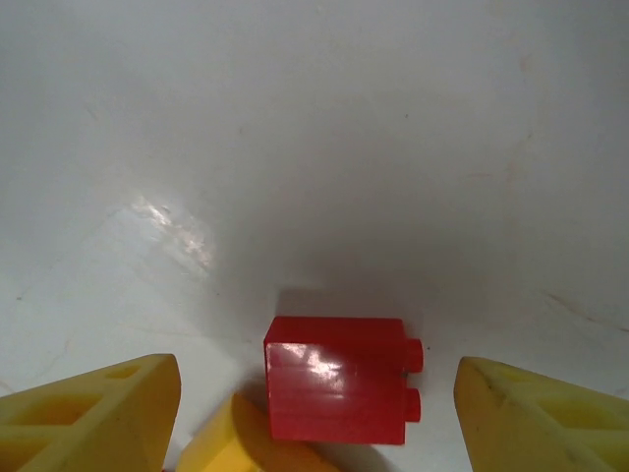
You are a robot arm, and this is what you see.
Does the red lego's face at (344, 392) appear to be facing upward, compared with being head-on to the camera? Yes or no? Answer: no
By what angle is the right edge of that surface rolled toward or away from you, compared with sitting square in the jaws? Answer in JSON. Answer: {"direction": "toward", "degrees": 5}
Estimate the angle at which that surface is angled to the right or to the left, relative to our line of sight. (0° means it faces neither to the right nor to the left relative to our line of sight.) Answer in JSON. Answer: {"direction": "left", "degrees": 2}
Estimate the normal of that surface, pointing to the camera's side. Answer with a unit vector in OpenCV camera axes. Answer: (-0.09, 0.20, -0.98)
